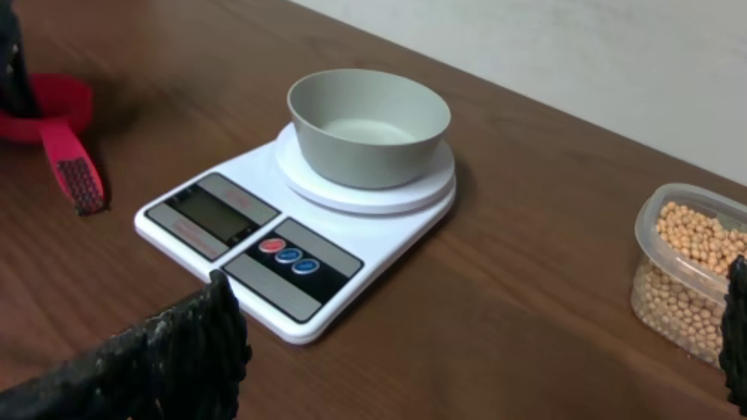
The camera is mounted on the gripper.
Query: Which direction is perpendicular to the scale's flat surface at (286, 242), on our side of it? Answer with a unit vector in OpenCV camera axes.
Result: (0.02, -0.72, -0.69)
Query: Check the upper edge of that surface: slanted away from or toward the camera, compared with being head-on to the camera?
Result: Away.
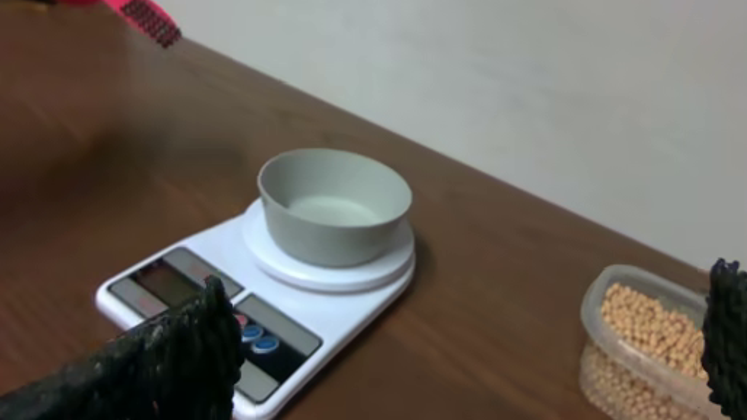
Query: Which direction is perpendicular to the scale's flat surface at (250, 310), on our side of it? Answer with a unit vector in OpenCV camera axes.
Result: (0.10, -0.80, -0.60)
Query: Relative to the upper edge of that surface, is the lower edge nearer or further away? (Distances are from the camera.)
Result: Nearer.
